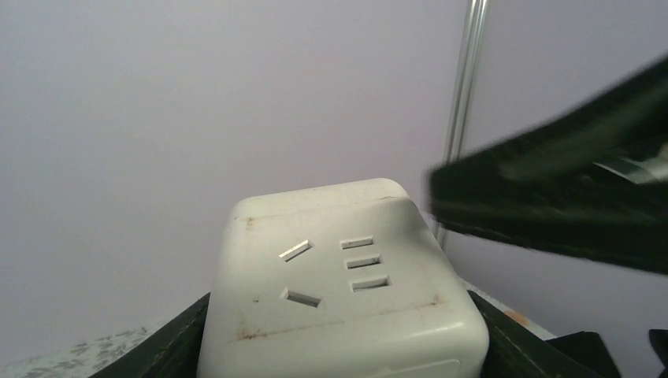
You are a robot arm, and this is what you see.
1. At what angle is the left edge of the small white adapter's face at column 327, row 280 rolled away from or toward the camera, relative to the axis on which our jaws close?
away by 3 degrees
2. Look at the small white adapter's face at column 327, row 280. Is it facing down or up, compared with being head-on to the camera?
up
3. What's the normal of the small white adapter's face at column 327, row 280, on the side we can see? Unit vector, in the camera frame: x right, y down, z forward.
x=-0.08, y=-0.83, z=-0.55
